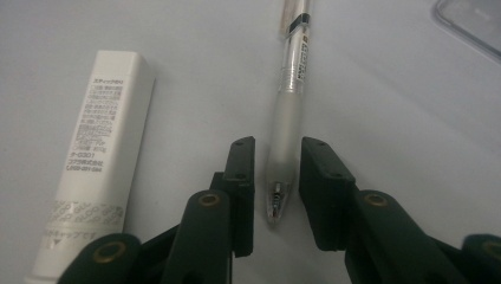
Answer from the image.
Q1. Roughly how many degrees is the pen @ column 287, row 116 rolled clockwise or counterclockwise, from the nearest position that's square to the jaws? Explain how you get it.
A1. Ends: upper column 302, row 0; lower column 273, row 223
Axis, lower to upper (right, down, forward): (0.16, -0.96, 0.24)
Fingers: (0.00, -0.31, 0.95)
Result: 10 degrees clockwise

